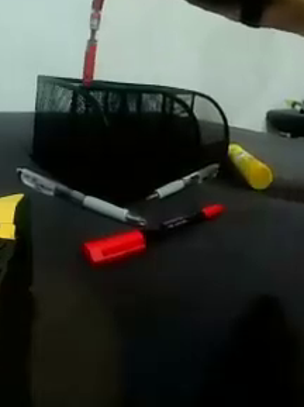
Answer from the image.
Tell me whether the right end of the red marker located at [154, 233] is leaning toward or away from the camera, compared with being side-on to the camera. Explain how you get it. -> Ends: right [222, 205]; left [85, 256]
Axis, left to right (right, down, forward): x=0.70, y=-0.21, z=0.68
Result: Away.
